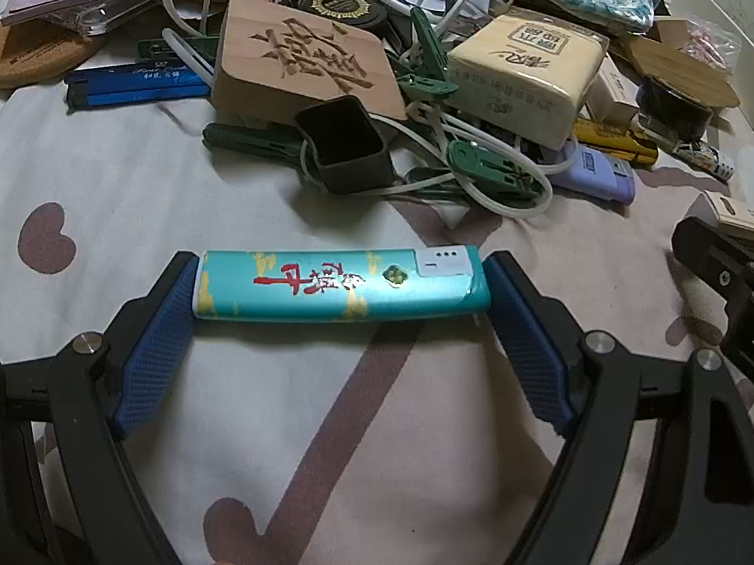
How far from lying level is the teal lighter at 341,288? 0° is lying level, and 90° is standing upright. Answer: 3°
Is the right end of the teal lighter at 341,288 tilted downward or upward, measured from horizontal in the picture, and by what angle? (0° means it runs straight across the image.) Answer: upward by 2°
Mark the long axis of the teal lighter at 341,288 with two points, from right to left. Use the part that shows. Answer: 491,277 and 191,286
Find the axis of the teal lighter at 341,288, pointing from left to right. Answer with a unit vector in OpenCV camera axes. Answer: (0.99, -0.04, 0.13)
